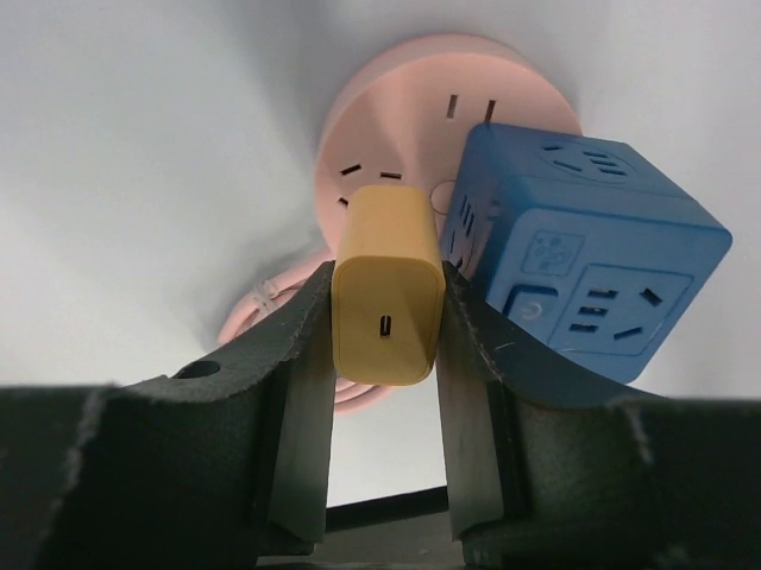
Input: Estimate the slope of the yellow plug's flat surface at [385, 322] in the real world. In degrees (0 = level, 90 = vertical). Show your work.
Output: Normal (right, down, forward): [-0.01, 0.47, -0.88]
Up: [0.01, 0.50, -0.87]
Result: 2°.
